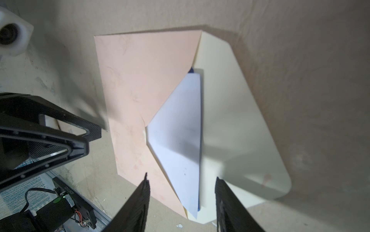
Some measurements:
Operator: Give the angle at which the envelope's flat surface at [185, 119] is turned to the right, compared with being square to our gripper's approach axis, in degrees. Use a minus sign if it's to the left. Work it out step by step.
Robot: Normal (right, down, forward): [-0.45, 0.34, -0.82]
Fingers: [-0.02, -0.46, 0.89]
Result: -28
